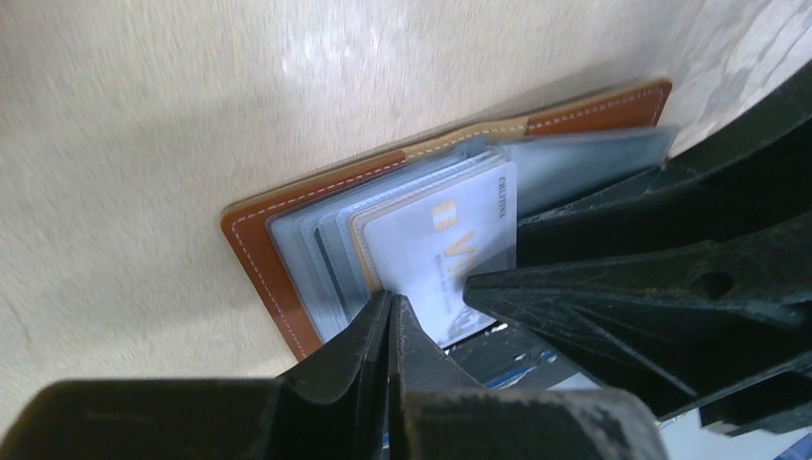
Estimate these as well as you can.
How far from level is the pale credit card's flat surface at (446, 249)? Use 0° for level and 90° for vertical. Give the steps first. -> Normal (right, down, forward): x=0.38, y=0.58, z=-0.72
Up: x=0.41, y=0.59, z=-0.69
Result: 3°.
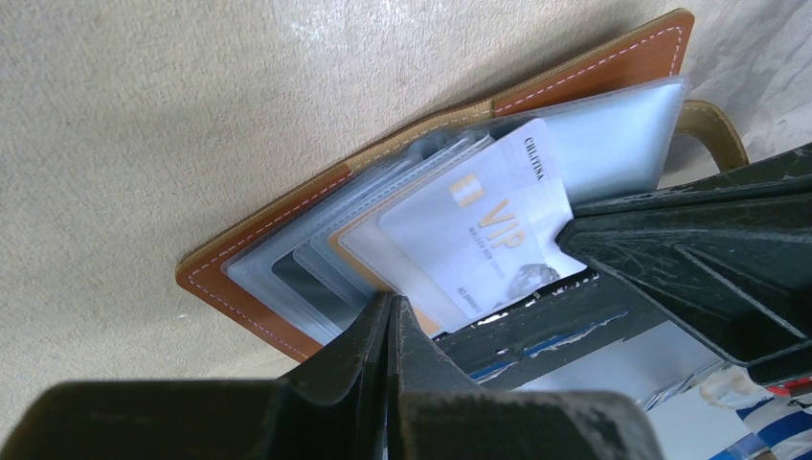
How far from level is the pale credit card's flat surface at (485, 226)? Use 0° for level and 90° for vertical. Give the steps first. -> Normal (right, down, forward): x=0.25, y=0.68, z=-0.69
Up: x=0.39, y=0.66, z=-0.64
Result: 9°.
